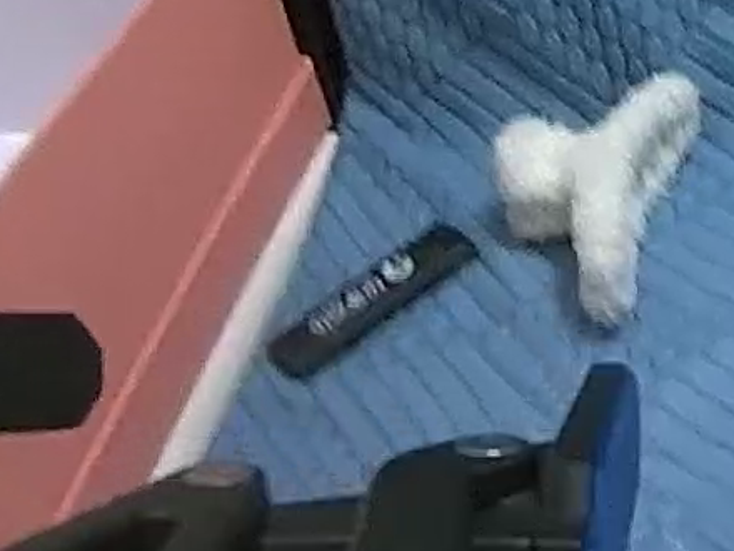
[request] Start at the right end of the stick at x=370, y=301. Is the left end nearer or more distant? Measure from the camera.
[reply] Nearer
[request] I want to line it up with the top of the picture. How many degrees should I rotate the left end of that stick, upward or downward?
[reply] Turn it upward by 36 degrees
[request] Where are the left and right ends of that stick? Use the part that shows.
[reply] x=275, y=371 and x=466, y=231
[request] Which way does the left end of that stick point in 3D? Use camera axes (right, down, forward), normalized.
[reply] (-0.78, 0.56, -0.28)
